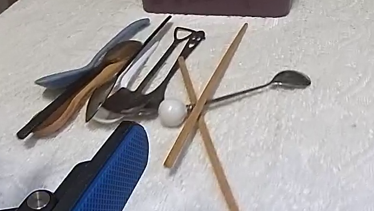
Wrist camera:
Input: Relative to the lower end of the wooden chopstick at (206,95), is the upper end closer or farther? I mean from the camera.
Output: Farther.
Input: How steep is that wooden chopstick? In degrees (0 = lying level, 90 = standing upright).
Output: 3 degrees.
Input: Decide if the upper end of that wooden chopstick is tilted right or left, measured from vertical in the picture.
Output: Right.
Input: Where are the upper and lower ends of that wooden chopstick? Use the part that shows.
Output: (246,23) and (167,168)
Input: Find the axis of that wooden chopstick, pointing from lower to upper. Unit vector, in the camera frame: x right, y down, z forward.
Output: (0.38, -0.64, 0.67)
